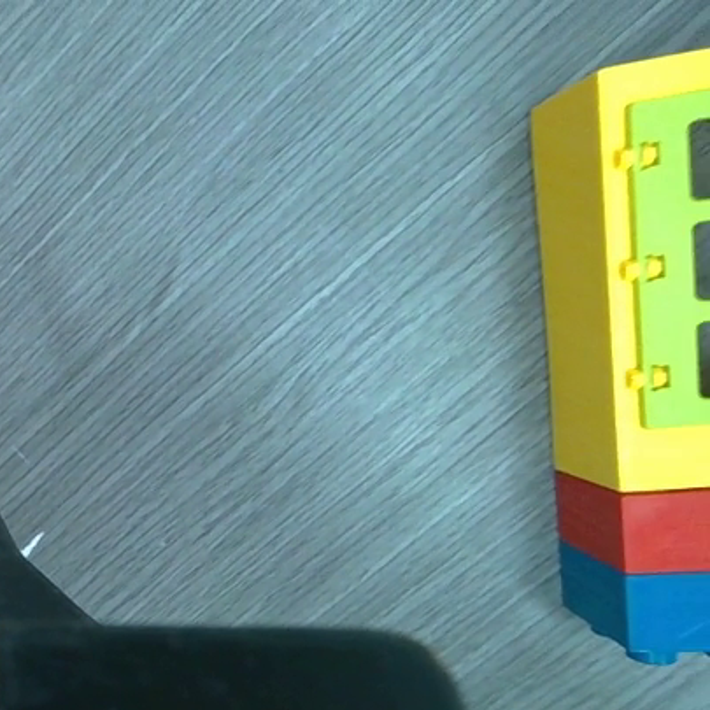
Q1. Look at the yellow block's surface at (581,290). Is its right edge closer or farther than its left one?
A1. closer

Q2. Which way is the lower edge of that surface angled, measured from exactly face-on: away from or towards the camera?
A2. away

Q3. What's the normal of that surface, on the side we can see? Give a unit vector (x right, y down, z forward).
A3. x=-0.97, y=0.11, z=-0.21

